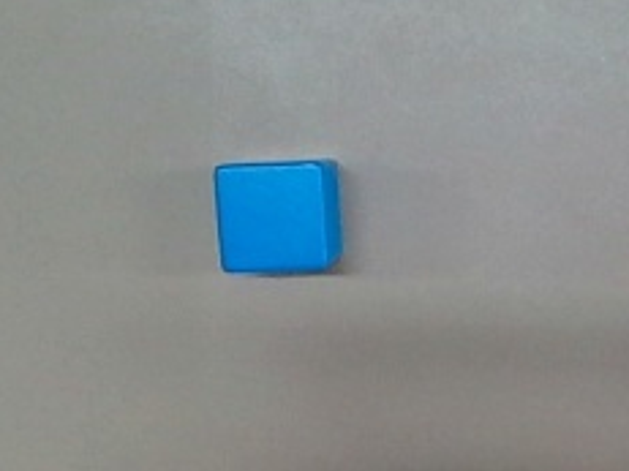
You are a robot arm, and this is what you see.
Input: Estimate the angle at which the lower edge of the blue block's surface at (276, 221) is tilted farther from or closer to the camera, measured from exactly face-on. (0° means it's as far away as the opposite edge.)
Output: 7° farther
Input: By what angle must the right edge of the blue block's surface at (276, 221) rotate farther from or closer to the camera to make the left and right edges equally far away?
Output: Turn it 13° farther from the camera
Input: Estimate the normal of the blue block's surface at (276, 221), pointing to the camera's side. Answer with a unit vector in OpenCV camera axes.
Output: x=-0.20, y=0.14, z=-0.97
